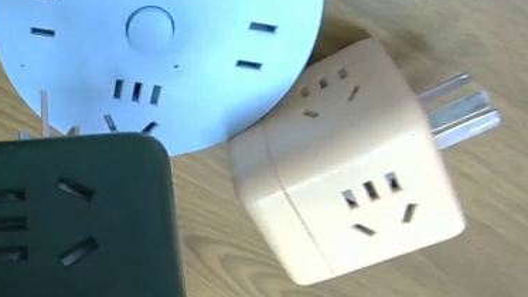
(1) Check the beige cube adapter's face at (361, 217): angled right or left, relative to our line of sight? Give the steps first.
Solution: Normal (right, down, forward): [0.12, 0.52, -0.85]
Result: right
